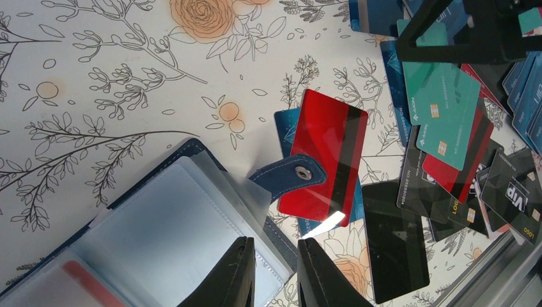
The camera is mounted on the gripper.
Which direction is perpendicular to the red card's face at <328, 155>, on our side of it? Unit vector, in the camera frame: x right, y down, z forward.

(0.34, -0.06, -0.94)

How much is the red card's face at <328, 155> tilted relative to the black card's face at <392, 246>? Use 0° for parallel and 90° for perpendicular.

1°

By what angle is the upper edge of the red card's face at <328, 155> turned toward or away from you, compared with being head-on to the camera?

4° away

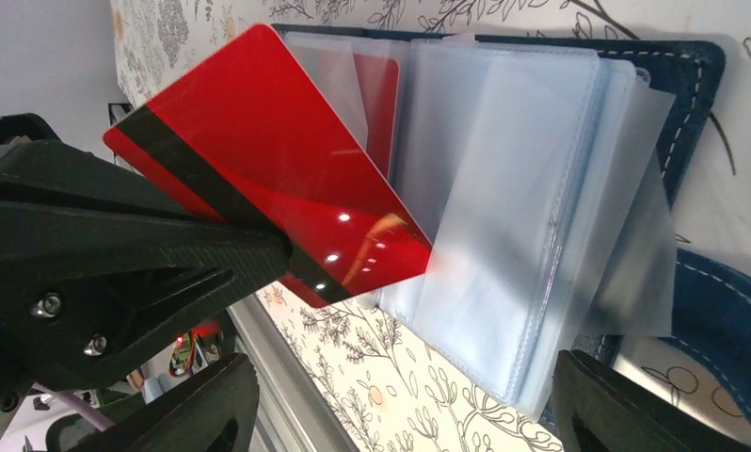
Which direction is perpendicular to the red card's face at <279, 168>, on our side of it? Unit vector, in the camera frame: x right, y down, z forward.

(-0.03, 0.67, -0.74)

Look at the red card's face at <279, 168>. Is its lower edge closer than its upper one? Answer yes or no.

No

